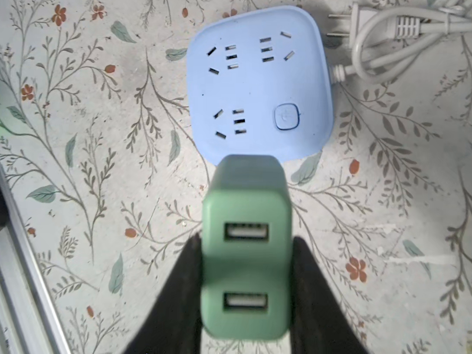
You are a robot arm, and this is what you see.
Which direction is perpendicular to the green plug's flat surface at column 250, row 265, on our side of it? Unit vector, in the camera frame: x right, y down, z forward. [-0.05, 0.28, -0.96]
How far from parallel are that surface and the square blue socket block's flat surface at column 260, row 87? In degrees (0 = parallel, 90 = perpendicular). 16 degrees
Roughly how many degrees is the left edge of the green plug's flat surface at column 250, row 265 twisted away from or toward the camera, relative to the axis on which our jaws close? 1 degree away
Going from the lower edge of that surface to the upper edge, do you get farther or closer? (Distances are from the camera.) Closer
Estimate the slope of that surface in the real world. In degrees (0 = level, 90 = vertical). 16 degrees
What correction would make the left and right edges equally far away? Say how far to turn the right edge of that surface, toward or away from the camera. Turn it 1 degree away from the camera
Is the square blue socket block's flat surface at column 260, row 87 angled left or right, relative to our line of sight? Left
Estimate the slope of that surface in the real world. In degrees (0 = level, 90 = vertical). 0 degrees
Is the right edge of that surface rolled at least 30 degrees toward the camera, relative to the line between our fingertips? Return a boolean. False
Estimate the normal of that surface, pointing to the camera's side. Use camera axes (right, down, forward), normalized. [-0.29, 0.14, -0.95]
